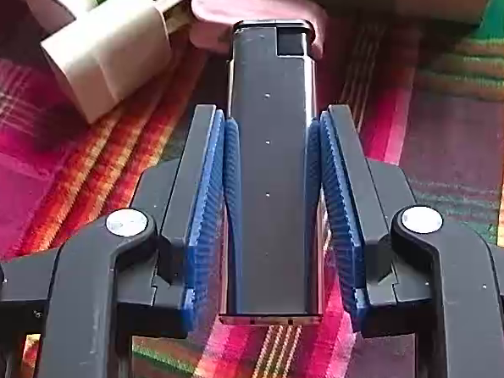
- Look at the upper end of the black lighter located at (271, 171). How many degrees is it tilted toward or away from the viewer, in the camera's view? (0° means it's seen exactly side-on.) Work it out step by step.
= Ends: upper (268, 18); lower (275, 322)
Axis, lower to upper (right, down, forward): [0.00, -0.95, 0.31]
Result: 22° away from the viewer
